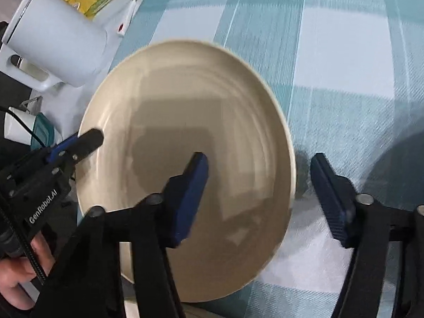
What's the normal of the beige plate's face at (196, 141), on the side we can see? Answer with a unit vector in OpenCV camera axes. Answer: (-0.42, -0.02, -0.91)
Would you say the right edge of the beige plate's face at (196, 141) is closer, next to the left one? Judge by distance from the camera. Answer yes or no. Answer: yes
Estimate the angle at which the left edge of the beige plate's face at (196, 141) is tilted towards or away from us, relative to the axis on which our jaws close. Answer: away from us by 13 degrees
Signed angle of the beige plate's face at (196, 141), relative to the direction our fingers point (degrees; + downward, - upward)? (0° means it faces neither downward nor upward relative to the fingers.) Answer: -30
